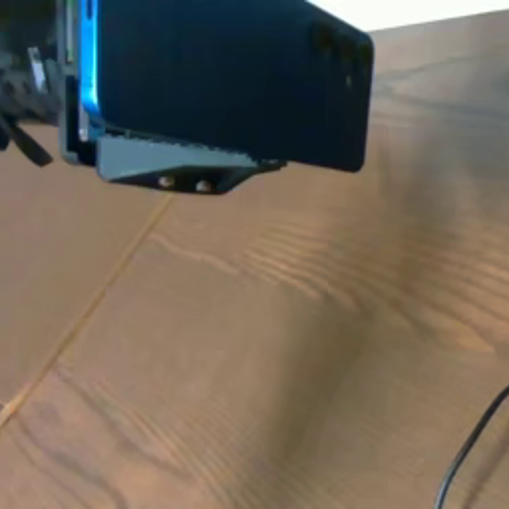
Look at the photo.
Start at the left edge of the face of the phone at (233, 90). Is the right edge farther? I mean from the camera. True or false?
true
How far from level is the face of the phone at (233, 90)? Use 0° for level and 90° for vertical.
71°
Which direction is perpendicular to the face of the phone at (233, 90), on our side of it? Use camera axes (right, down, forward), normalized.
(0.71, 0.16, -0.69)
